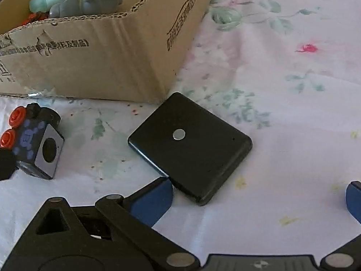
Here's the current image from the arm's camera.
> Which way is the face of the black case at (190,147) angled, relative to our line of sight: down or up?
up
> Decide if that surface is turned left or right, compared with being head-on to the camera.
left
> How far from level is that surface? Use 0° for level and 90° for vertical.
1°
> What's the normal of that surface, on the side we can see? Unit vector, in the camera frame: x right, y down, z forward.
[-0.23, -0.50, -0.84]
